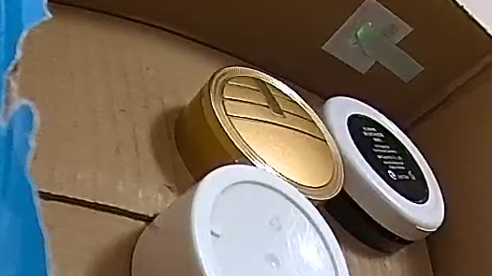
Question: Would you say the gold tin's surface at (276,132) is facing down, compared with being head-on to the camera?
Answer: No.

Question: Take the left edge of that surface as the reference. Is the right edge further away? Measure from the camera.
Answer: Yes.

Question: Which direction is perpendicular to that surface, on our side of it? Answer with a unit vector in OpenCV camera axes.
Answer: (0.55, -0.57, -0.61)

